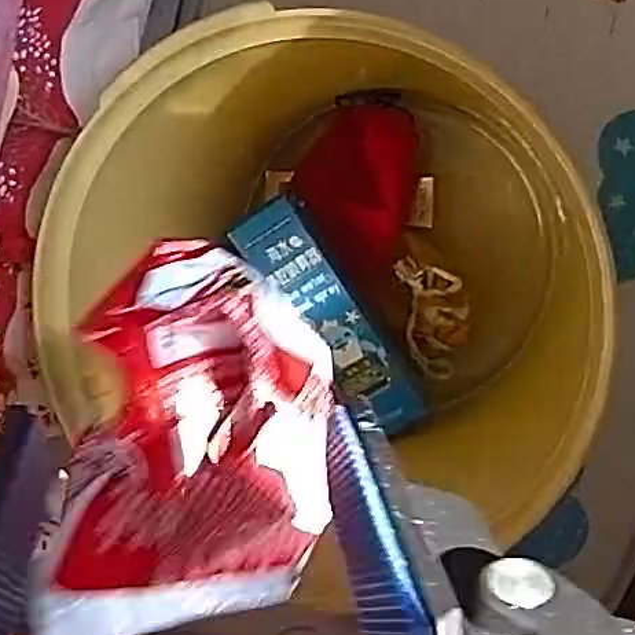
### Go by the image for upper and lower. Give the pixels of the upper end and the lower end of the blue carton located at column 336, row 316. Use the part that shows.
column 256, row 209 and column 415, row 423

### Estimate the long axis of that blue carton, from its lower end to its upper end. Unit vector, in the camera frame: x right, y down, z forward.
x=-0.59, y=-0.79, z=-0.14

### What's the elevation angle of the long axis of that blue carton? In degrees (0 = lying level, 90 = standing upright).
8 deg

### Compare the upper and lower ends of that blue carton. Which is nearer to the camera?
upper

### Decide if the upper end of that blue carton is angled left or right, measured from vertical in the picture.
left

